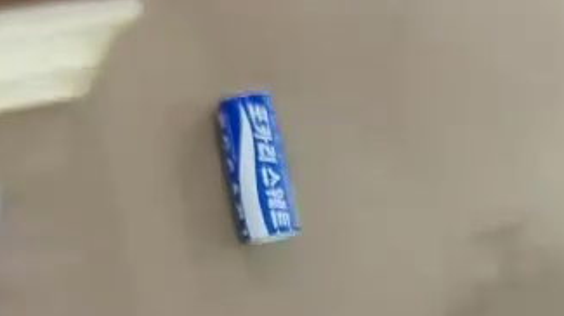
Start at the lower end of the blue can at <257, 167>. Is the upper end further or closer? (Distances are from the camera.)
further

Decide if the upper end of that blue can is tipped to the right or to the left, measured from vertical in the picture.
left

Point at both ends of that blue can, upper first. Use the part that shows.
<239, 94> and <274, 240>

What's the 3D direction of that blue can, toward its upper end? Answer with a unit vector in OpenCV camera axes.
[-0.23, -0.95, 0.19]

